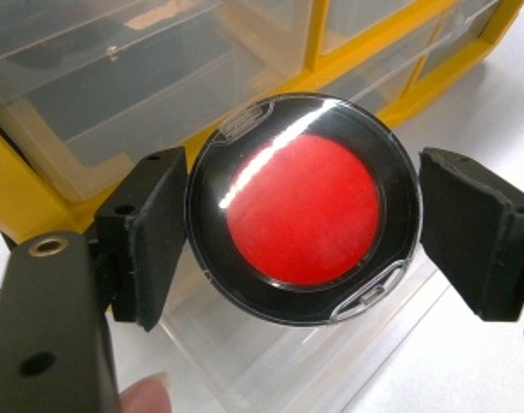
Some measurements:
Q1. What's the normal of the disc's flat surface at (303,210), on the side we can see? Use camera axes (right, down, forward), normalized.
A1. x=-0.02, y=-0.18, z=-0.98

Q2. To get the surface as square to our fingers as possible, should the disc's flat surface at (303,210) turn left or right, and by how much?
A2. Turn it left by 1°.

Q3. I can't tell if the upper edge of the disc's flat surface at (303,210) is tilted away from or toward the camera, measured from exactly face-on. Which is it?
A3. Away from the camera.

